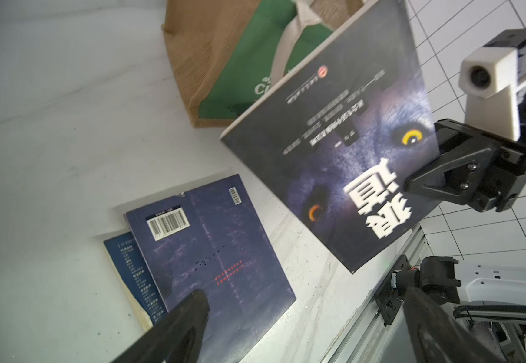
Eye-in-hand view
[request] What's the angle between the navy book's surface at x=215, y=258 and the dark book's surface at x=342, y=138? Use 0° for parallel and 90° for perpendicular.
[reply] 52 deg
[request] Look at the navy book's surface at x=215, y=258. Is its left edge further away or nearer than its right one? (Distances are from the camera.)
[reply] Nearer
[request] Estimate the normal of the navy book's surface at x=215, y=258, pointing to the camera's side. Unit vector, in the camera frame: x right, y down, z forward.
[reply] x=0.48, y=-0.32, z=-0.82
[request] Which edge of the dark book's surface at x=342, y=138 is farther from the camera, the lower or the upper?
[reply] Lower
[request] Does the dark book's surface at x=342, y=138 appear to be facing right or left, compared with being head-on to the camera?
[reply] Right
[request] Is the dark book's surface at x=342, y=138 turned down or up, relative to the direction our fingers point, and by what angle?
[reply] Down by 2 deg
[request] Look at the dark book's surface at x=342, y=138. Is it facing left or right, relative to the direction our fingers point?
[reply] Right
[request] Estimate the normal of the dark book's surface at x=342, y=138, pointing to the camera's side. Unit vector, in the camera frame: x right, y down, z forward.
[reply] x=0.09, y=0.47, z=-0.88
